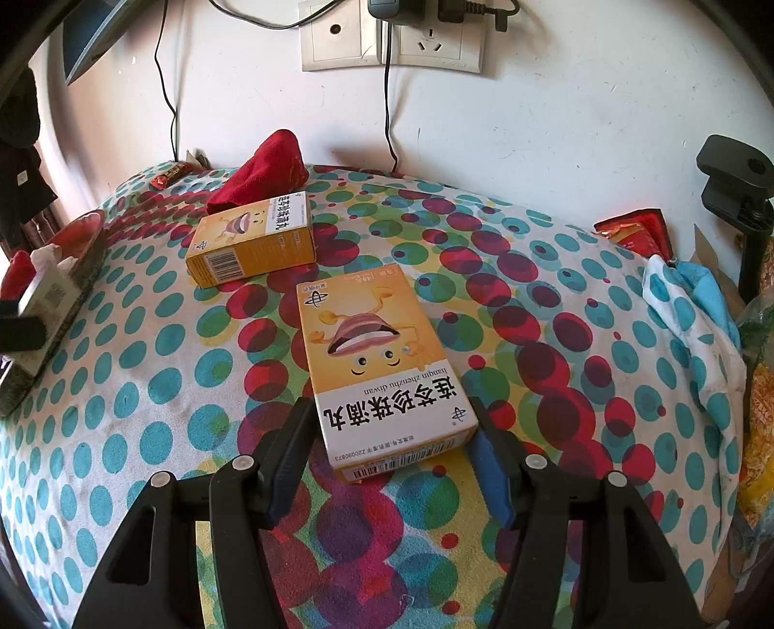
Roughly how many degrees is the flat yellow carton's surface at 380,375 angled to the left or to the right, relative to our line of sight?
2 deg left.

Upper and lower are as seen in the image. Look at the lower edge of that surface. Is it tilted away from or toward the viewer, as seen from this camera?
Toward.

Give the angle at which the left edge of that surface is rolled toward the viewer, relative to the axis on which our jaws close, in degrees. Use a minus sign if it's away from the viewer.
-1

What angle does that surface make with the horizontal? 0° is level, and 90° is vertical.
1 deg.

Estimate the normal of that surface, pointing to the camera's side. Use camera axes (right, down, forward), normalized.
x=-0.01, y=-0.65, z=-0.76

